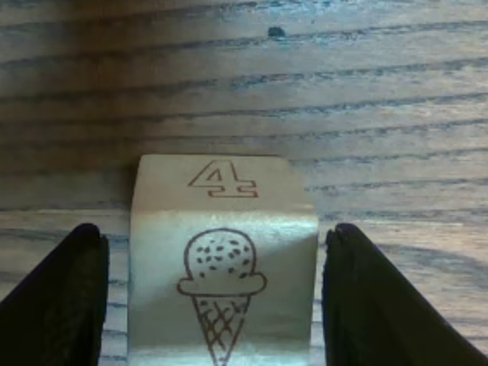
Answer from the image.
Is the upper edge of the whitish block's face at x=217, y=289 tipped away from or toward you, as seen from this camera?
toward

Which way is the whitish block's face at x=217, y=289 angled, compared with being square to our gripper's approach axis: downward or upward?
up

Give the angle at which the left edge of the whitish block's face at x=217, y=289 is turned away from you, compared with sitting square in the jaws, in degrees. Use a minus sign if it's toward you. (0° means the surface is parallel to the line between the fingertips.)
-3

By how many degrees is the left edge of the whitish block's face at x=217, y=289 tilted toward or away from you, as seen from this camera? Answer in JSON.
{"direction": "toward", "degrees": 4}

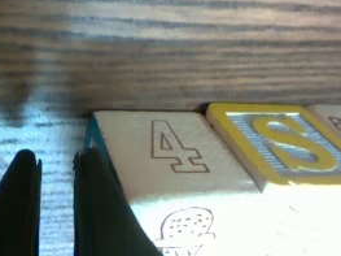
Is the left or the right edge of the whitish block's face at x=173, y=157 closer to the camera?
the left edge

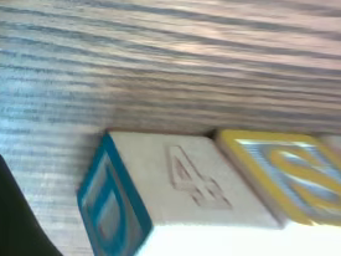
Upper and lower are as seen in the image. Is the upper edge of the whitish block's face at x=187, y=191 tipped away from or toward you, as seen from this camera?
away

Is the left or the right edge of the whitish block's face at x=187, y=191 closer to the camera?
the left edge

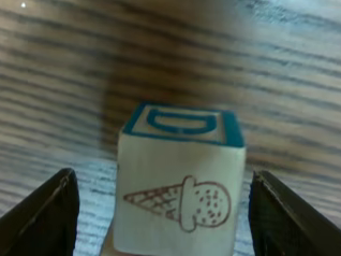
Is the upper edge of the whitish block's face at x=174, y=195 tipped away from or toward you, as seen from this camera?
toward

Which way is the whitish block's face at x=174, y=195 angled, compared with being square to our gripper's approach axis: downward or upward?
up

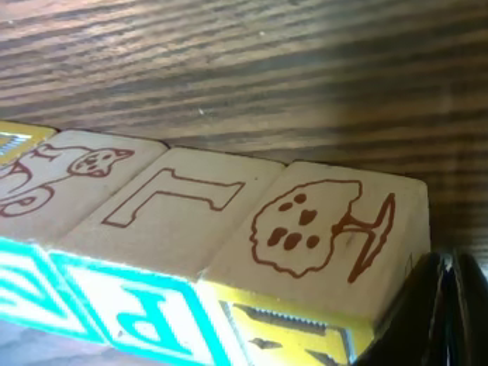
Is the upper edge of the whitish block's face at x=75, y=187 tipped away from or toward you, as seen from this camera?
away

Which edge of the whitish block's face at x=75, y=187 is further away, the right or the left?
the left edge

